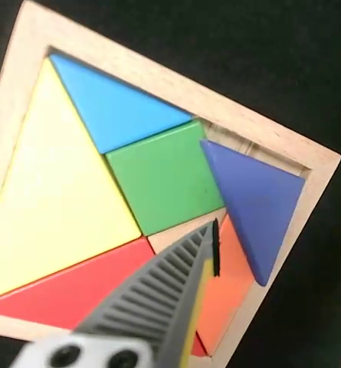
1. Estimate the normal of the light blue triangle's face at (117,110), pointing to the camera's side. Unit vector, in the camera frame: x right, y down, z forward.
(0.02, 0.33, -0.94)
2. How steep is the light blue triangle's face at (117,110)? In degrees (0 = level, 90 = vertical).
2 degrees.
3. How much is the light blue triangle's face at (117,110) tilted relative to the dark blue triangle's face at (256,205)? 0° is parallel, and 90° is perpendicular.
2 degrees.
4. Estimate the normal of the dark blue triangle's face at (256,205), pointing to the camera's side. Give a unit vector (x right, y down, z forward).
(0.06, 0.32, -0.95)
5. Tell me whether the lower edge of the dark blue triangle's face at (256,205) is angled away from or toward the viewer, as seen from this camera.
Away from the viewer.
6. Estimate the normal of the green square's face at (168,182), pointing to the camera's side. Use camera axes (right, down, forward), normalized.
(0.02, 0.33, -0.94)
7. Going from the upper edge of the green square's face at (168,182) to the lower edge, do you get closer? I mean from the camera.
No.
